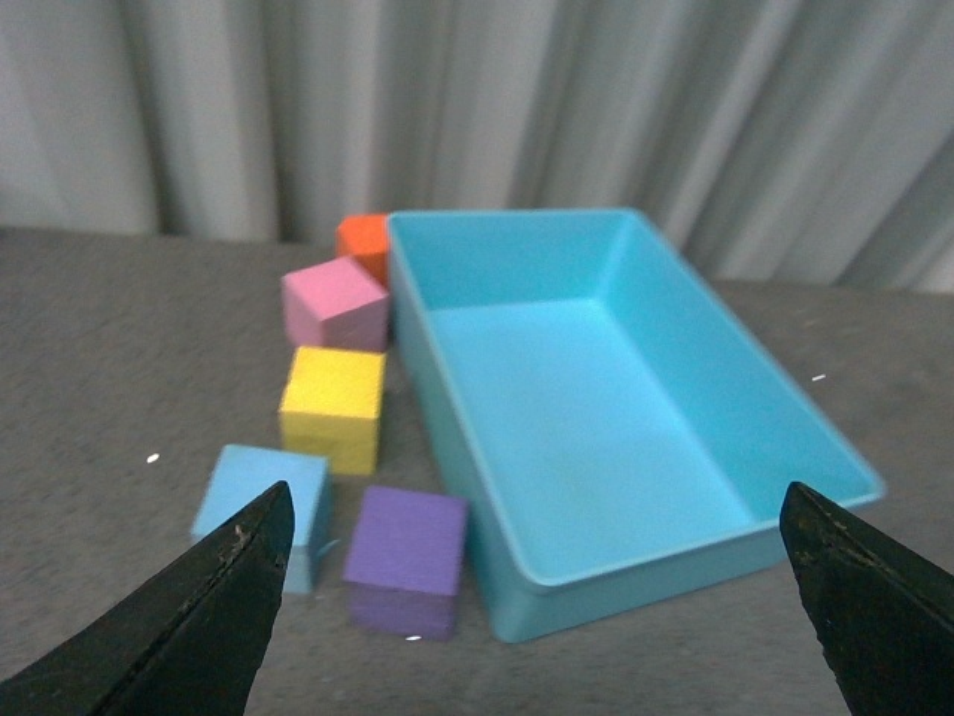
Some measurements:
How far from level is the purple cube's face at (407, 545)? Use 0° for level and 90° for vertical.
3°.
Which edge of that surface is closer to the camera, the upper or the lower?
The lower edge.
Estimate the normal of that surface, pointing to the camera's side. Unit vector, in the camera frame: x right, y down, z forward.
[0.13, -0.72, -0.68]
